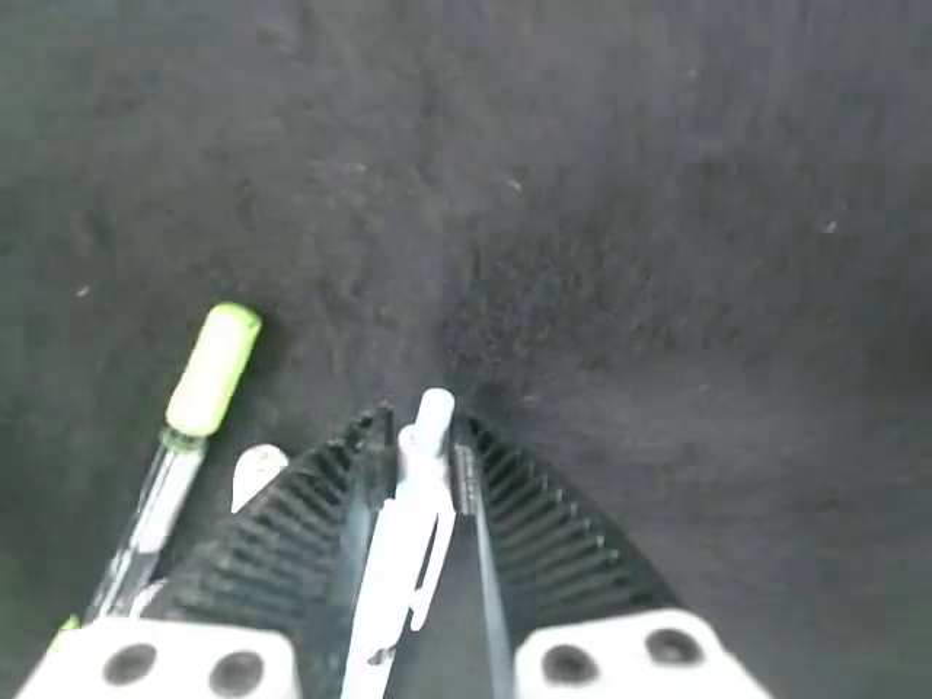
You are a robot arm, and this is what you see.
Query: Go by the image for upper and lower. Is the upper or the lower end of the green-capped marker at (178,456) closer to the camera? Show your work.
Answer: Ends: upper (240,306); lower (109,629)
Axis, lower to upper (right, down, forward): [0.46, -0.81, -0.37]
Result: Upper
